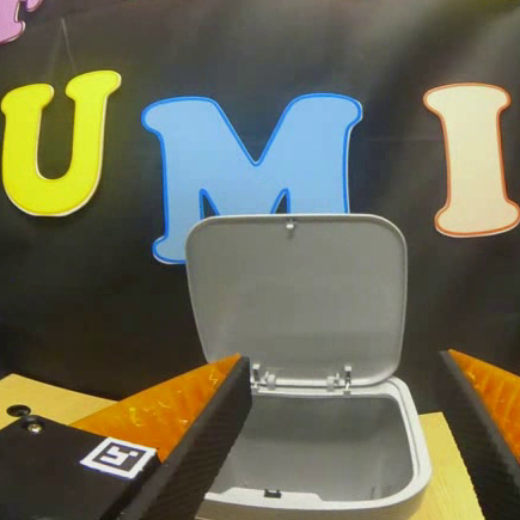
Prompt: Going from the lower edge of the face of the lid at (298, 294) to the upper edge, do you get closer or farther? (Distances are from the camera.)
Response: Closer

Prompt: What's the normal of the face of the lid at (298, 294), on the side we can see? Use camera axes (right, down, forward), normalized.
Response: [-0.16, 0.30, -0.94]

